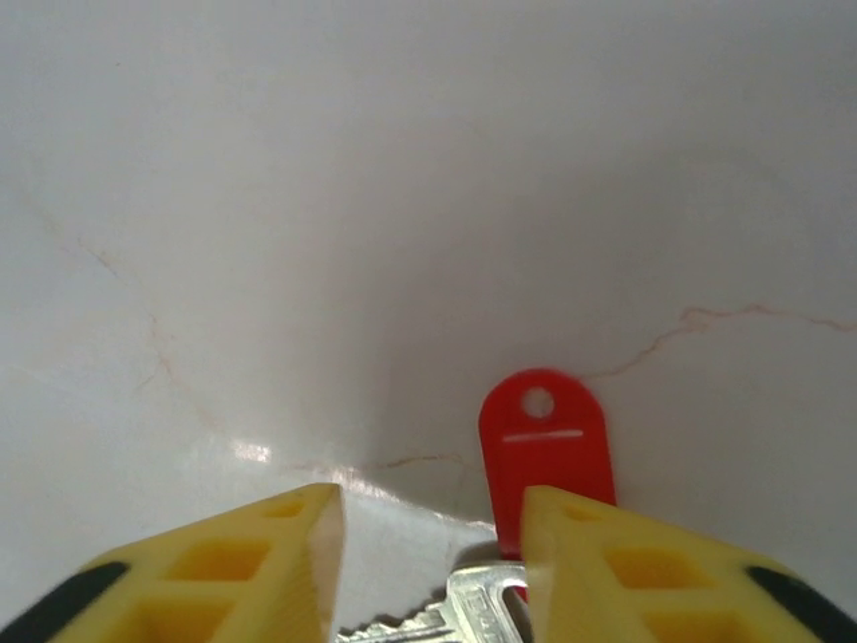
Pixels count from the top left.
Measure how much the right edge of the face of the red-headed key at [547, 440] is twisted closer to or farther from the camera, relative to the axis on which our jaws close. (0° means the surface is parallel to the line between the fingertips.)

16 deg closer

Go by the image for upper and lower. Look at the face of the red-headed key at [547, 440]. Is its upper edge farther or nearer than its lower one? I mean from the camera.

nearer

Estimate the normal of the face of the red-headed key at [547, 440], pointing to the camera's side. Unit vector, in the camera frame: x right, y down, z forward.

x=-0.28, y=0.08, z=-0.96

